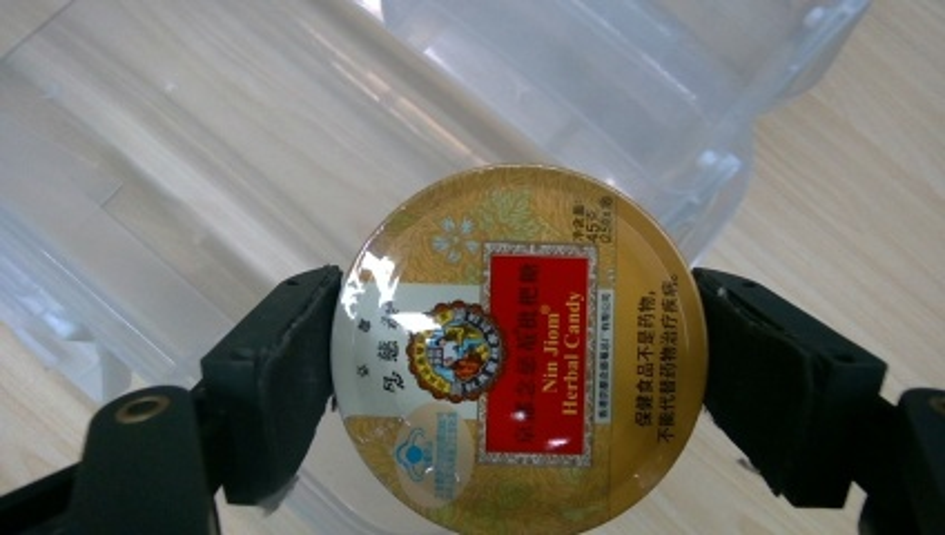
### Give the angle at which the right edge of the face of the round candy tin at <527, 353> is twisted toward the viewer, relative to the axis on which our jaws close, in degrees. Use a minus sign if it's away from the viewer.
-1

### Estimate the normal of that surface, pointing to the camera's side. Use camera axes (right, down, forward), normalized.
(0.02, -0.06, -1.00)

